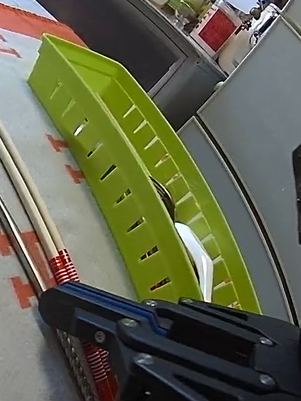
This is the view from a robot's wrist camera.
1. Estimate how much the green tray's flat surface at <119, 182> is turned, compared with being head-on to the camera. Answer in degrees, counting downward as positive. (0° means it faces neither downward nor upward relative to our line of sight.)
3
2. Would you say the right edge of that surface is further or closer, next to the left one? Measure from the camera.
Closer.
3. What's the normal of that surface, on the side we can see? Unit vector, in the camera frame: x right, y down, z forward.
(-0.58, 0.07, -0.81)
